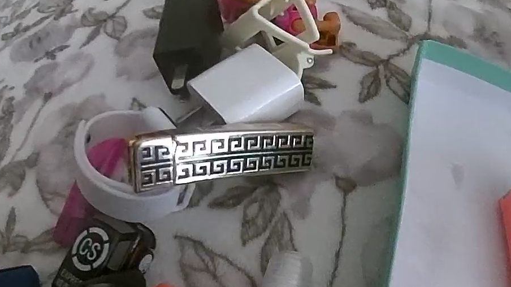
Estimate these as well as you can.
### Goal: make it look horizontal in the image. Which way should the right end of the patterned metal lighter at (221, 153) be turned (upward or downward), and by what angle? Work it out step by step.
Ends: right (314, 145); left (129, 166)
Result: turn it downward by 7°

